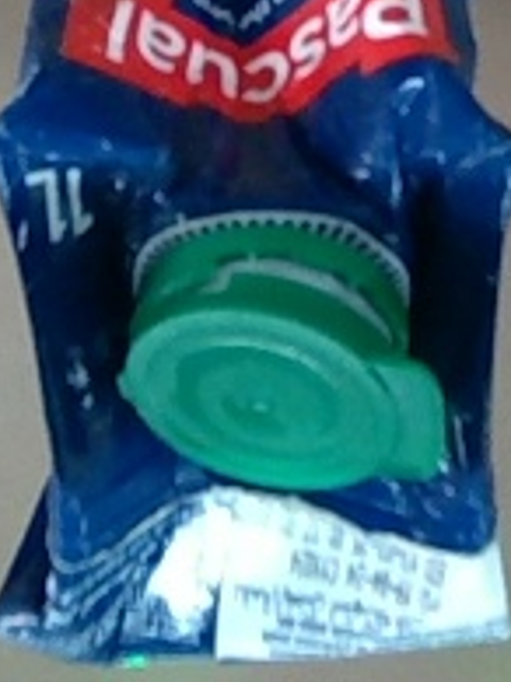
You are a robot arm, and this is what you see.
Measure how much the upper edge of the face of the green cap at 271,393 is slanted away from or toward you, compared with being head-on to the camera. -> toward me by 53 degrees
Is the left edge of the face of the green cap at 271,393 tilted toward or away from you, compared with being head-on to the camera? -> away from me
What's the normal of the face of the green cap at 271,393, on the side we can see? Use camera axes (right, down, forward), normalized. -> [-0.21, 0.76, -0.62]
